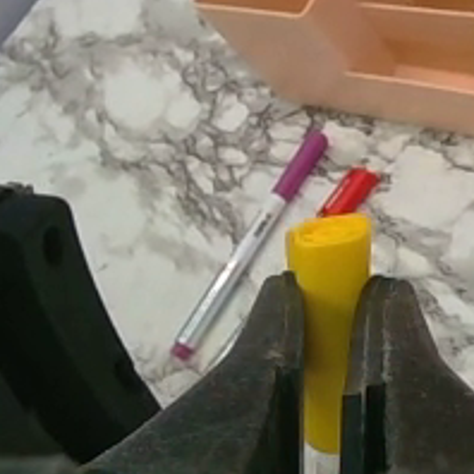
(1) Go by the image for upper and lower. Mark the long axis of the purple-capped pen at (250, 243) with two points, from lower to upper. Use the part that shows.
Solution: (176, 358) and (322, 132)
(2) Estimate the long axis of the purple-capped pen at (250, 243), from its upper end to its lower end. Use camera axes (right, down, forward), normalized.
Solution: (-0.54, 0.83, -0.12)
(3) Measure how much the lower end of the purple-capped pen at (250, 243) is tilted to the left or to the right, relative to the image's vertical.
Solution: 33 degrees to the left.
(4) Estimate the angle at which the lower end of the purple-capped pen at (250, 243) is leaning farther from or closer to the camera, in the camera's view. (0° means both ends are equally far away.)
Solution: 7 degrees closer to the camera.
